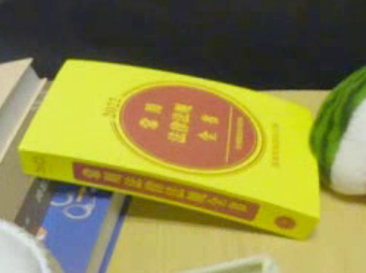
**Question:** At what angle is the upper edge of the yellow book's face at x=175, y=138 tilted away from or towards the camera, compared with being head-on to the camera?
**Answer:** Away by 46°.

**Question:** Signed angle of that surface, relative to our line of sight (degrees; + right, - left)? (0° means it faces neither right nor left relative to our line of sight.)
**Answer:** 6

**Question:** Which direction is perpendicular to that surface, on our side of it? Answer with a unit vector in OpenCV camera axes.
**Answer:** x=0.09, y=-0.72, z=-0.69

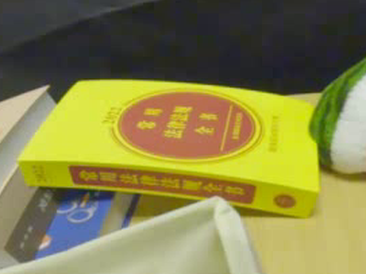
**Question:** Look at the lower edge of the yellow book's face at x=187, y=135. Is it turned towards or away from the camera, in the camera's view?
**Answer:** Towards.

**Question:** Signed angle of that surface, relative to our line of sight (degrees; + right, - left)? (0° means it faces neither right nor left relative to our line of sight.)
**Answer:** -2

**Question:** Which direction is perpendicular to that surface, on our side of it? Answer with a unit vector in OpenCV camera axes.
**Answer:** x=-0.02, y=-0.79, z=-0.61

